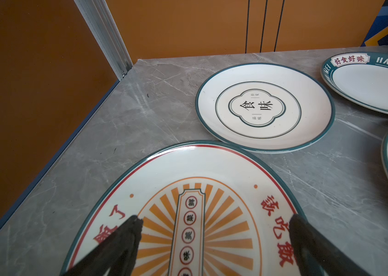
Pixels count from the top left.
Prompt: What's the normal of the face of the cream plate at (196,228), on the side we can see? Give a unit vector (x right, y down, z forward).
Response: x=-0.19, y=-0.64, z=-0.75

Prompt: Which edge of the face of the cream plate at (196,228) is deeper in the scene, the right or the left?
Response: the left edge

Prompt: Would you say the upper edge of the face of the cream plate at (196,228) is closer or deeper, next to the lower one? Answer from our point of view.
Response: deeper

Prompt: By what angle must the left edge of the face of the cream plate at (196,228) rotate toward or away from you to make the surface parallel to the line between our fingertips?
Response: turn it 5 deg toward me

